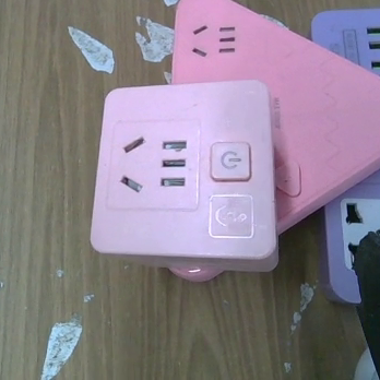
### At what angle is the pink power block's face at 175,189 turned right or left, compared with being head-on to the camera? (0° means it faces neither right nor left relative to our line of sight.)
left by 13°

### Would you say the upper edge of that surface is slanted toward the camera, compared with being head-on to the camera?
no

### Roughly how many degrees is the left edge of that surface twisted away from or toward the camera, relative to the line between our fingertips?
away from the camera by 15°

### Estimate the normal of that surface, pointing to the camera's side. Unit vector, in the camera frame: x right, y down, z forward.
[-0.19, -0.22, -0.96]

